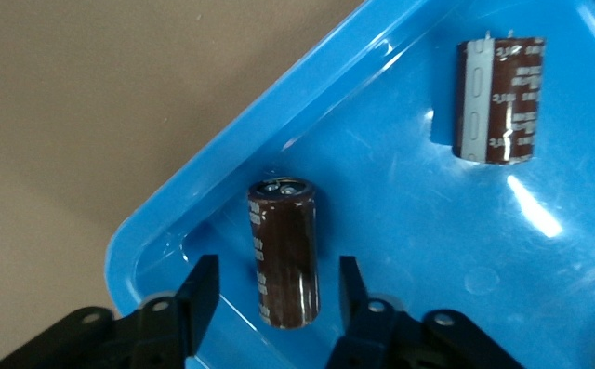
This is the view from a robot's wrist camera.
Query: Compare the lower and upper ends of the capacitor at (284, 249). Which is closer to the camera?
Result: Upper.
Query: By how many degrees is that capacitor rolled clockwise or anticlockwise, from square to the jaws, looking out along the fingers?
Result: Anticlockwise by 2 degrees.
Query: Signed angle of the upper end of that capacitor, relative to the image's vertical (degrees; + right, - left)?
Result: -4
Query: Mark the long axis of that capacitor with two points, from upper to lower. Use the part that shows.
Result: (279, 178) and (290, 328)
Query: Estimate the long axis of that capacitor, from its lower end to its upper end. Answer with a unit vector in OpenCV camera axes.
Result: (-0.06, -0.95, -0.31)
